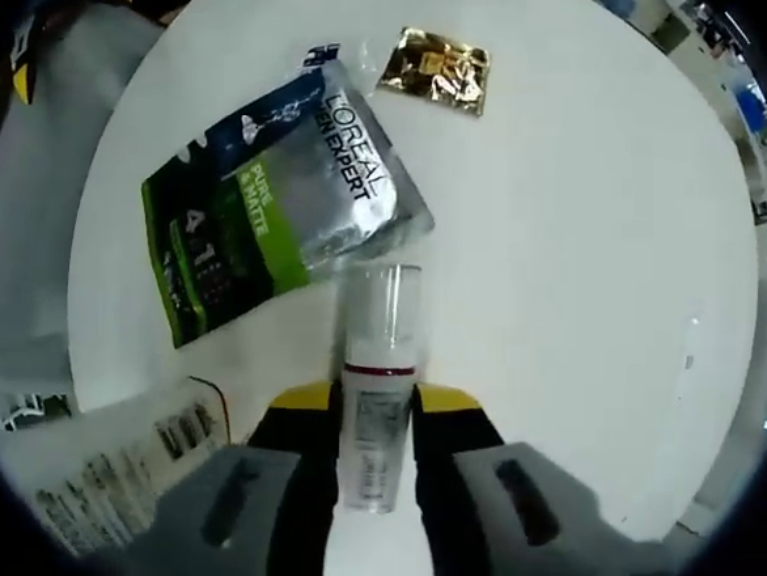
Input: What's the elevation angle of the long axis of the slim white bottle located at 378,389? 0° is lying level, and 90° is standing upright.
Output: 0 deg
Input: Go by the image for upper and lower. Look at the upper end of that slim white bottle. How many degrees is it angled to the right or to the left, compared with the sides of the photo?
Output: To the right by 6 deg
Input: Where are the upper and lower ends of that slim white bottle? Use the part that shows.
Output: 390,263 and 364,512
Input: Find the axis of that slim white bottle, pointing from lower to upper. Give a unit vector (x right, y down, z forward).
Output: x=0.09, y=-1.00, z=-0.01
